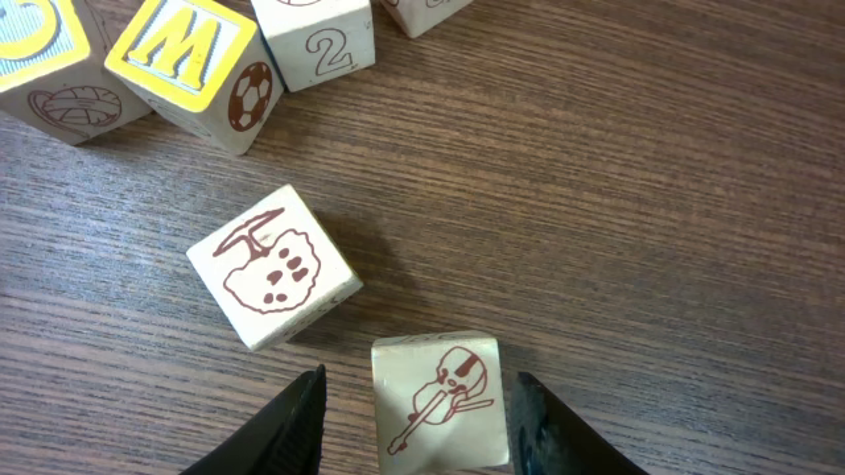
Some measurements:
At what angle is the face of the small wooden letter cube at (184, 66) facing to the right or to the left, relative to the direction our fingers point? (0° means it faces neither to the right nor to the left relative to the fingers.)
right by 3 deg
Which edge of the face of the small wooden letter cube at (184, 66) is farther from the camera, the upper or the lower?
upper
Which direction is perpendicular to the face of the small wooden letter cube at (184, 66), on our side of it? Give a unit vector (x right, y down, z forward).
x=0.05, y=-0.17, z=-0.98
